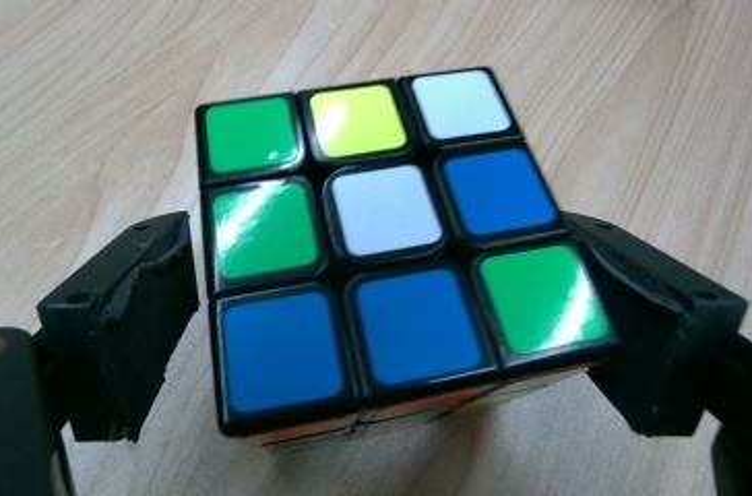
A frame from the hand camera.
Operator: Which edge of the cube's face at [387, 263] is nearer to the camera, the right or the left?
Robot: the left edge
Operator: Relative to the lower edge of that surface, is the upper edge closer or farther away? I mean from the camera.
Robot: farther away
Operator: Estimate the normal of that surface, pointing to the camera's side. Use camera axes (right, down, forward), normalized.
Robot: [0.11, -0.44, -0.89]
